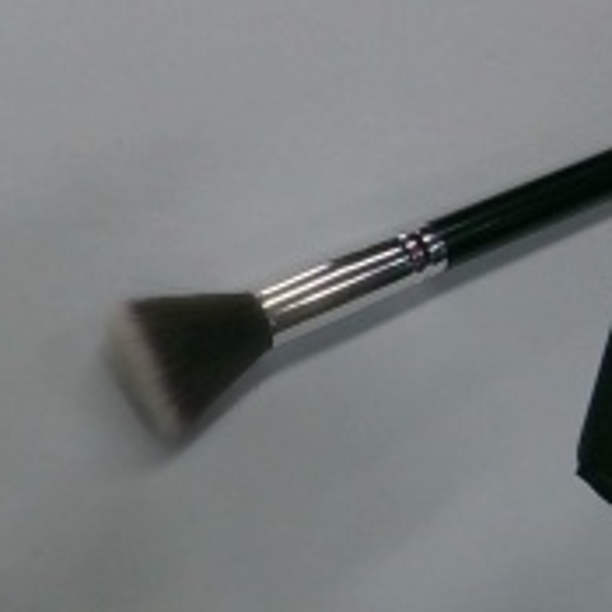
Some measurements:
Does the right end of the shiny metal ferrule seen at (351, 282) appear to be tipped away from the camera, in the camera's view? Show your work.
Ends: right (443, 240); left (264, 322)
Axis, left to right (right, down, forward): x=0.84, y=-0.38, z=0.39
Result: Yes.

